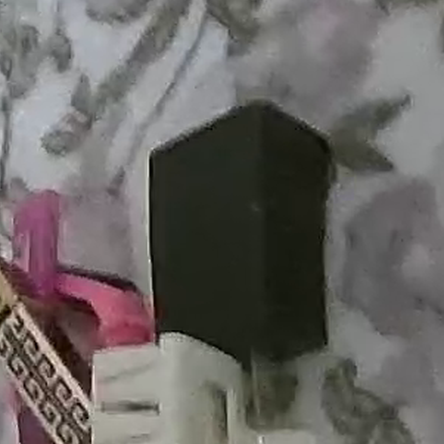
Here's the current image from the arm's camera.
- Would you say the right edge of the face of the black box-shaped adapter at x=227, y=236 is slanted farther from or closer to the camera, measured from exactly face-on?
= closer
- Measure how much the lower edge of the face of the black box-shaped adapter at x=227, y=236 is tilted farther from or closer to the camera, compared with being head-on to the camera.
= closer by 15 degrees
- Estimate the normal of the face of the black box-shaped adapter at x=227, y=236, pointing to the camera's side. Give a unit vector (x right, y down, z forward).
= [-0.66, -0.21, -0.72]
